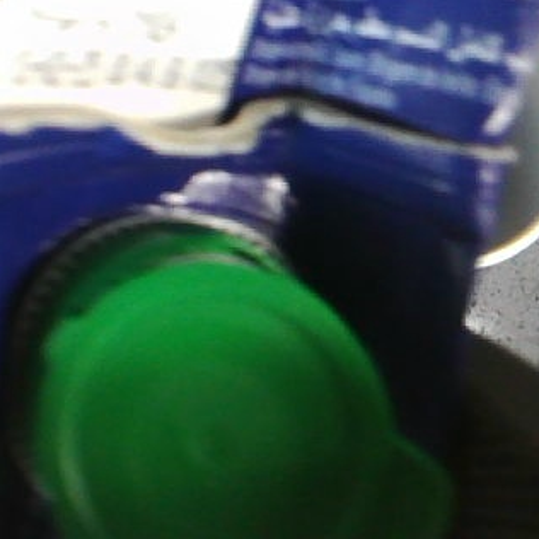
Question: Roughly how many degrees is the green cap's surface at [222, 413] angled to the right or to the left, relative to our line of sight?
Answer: Right by 16 degrees.

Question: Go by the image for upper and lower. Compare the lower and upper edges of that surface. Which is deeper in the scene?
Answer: Lower.

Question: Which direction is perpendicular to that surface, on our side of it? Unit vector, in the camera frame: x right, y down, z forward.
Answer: x=0.32, y=0.12, z=-0.94

